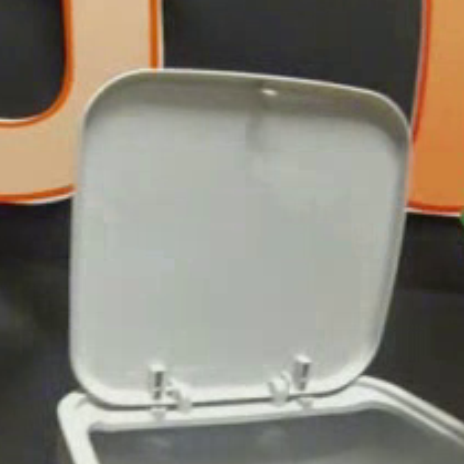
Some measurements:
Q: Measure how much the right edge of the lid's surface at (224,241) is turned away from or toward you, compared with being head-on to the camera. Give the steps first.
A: Normal (right, down, forward): (0.40, 0.18, -0.90)
Result: 24° away
